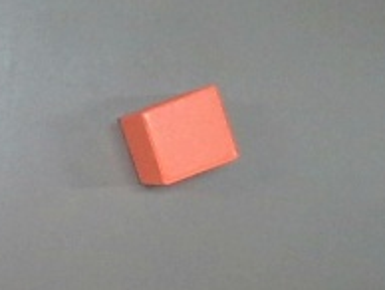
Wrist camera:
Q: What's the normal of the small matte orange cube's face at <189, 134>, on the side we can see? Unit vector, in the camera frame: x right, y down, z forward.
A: (0.34, -0.02, -0.94)
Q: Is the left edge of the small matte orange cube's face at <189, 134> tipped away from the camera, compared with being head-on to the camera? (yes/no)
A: no
